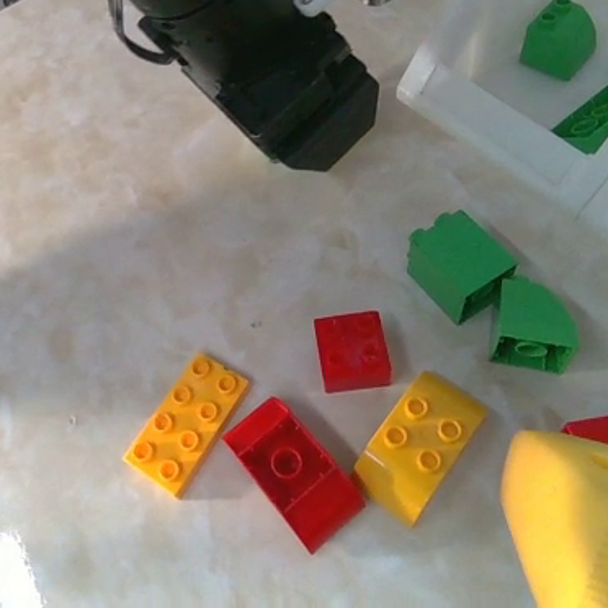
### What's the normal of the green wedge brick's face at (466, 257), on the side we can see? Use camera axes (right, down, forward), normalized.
(-0.09, -0.46, -0.88)

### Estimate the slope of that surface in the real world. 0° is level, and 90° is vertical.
1 deg

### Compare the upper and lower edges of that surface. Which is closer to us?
lower

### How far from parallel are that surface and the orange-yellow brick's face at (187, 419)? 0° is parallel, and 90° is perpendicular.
3 deg

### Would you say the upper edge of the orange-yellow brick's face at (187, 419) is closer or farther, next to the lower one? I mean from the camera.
farther

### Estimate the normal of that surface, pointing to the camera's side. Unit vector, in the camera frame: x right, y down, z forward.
(-0.04, -0.44, -0.90)

